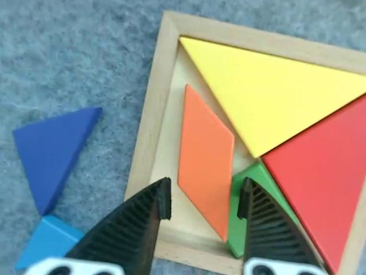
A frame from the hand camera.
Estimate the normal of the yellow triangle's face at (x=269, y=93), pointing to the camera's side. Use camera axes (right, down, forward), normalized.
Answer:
x=-0.08, y=0.05, z=-1.00
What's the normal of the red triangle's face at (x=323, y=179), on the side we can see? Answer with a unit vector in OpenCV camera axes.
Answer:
x=-0.07, y=0.05, z=-1.00
